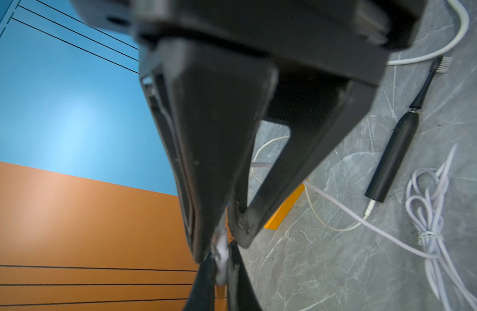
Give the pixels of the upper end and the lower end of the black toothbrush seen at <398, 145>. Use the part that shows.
<440, 55> and <364, 216>

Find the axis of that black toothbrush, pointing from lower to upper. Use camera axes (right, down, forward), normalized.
(0.40, -0.91, -0.04)

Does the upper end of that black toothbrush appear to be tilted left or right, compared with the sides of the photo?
Right

